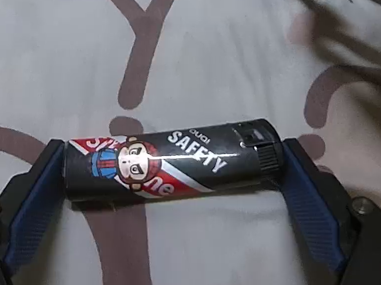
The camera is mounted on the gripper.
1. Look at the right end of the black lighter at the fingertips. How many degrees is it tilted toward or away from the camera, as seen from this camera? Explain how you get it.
Ends: right (281, 146); left (63, 174)
Axis, left to right (right, down, forward): (0.99, -0.14, 0.08)
Result: 1° away.
